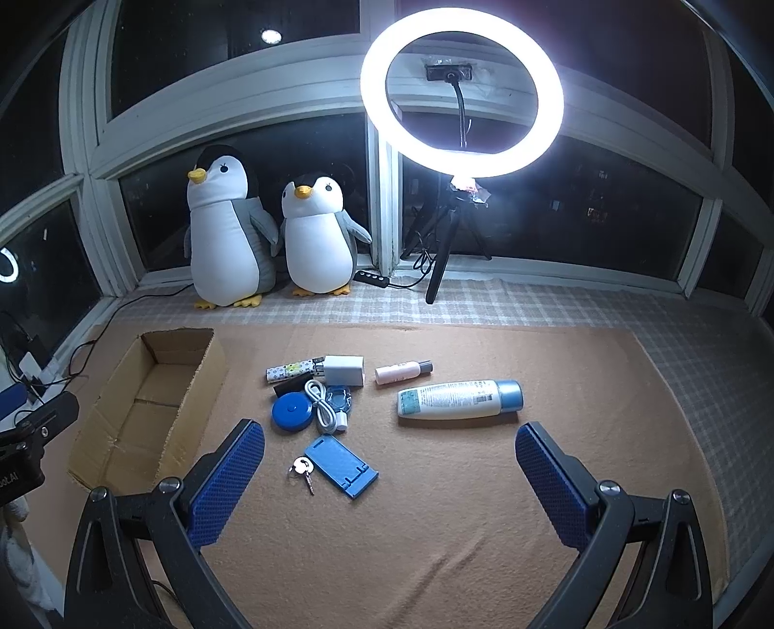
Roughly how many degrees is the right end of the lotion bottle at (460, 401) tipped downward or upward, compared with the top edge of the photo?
up by 4 deg
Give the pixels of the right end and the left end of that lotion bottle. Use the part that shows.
(523, 395) and (397, 404)
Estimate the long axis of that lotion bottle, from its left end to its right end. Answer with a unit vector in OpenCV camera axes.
[1.00, -0.05, -0.07]
